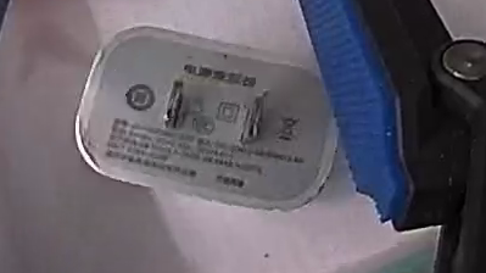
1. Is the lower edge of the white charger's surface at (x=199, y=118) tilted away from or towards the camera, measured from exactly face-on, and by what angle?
Towards the camera by 3 degrees.
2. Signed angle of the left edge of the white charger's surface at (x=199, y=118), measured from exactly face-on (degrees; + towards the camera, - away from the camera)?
2
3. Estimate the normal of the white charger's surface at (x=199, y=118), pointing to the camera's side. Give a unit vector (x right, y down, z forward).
[0.08, -0.03, -1.00]
